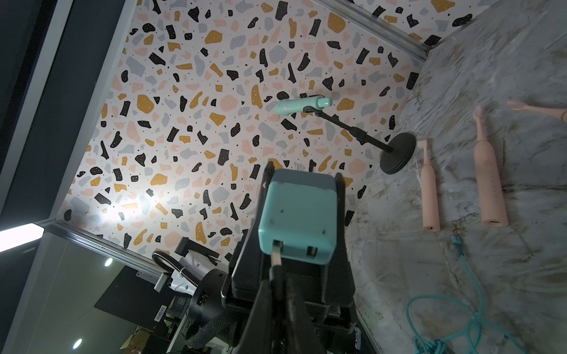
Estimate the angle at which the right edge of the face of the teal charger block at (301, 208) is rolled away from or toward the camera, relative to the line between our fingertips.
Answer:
0°
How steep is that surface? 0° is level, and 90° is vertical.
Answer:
71°
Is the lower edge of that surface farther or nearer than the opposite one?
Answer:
nearer
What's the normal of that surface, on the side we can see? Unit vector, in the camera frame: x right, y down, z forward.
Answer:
[0.01, -0.65, -0.76]
